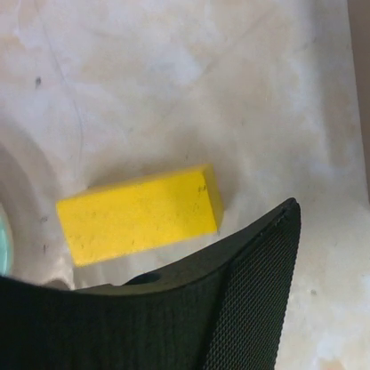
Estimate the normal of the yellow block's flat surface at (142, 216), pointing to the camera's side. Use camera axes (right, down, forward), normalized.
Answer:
x=-0.19, y=0.16, z=-0.97
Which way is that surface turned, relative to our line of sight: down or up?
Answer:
Down.
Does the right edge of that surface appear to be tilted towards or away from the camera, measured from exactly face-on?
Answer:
Towards the camera.
